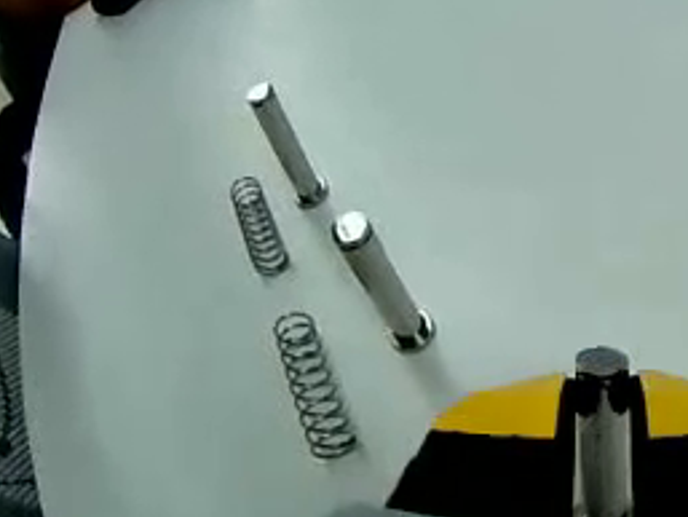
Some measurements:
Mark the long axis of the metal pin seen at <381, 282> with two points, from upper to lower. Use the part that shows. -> <344, 214> and <422, 348>
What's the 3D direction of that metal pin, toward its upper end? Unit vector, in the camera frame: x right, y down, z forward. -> x=-0.35, y=-0.59, z=-0.73
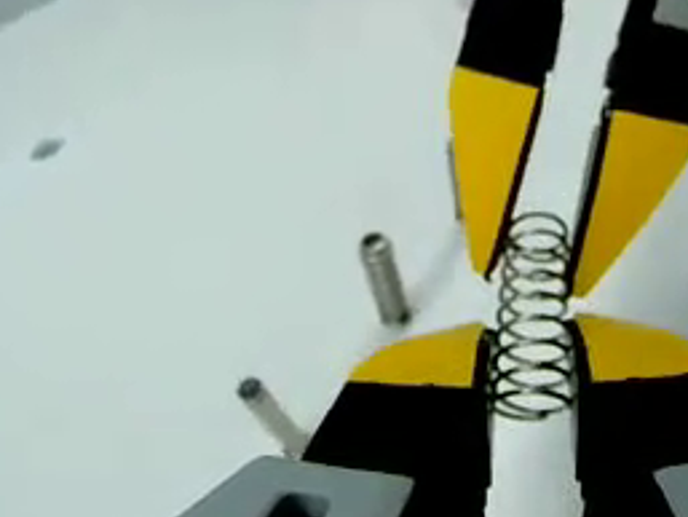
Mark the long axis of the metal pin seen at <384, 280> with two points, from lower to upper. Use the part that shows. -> <399, 326> and <370, 234>
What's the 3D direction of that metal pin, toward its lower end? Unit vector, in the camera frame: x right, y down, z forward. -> x=0.23, y=0.69, z=0.69
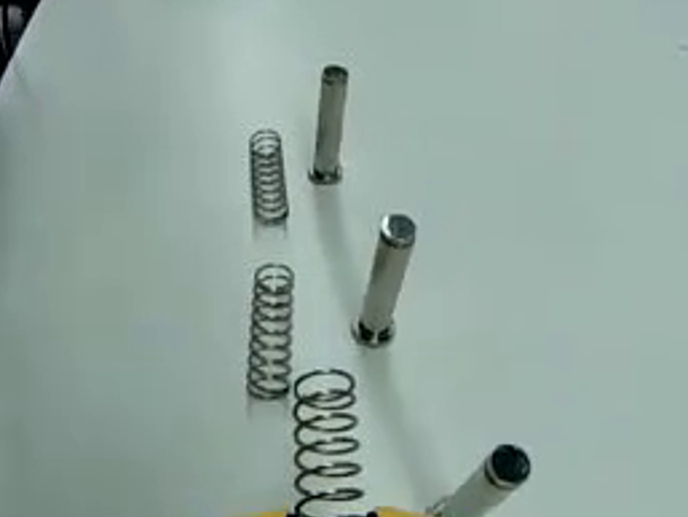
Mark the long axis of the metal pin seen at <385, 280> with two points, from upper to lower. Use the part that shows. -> <402, 214> and <369, 345>
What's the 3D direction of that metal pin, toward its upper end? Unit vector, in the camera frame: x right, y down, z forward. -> x=0.10, y=-0.65, z=-0.75
